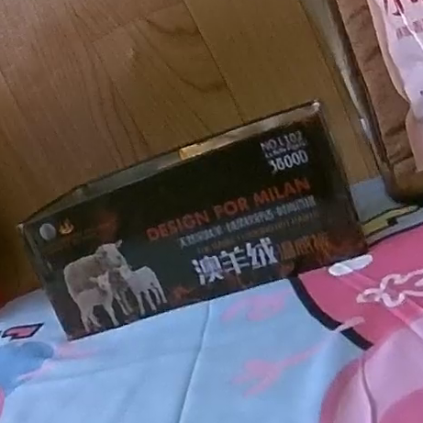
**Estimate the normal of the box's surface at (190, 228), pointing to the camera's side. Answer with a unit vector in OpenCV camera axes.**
[-0.16, 0.23, -0.96]

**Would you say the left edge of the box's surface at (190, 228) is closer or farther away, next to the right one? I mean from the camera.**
farther away

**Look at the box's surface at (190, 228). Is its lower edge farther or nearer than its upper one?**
farther

